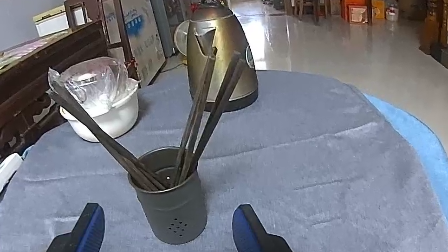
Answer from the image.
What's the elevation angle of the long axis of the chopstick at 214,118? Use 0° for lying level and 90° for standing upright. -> 60°
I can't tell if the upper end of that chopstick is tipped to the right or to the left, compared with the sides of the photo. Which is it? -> right
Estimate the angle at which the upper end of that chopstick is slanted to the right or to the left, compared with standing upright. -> right by 30°
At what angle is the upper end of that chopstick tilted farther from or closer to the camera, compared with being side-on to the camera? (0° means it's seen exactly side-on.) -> closer by 28°
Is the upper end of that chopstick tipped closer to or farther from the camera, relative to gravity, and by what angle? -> closer by 1°
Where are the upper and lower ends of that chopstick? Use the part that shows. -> 242,54 and 184,181
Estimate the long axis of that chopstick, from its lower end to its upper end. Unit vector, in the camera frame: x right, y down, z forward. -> x=0.39, y=-0.80, z=-0.46
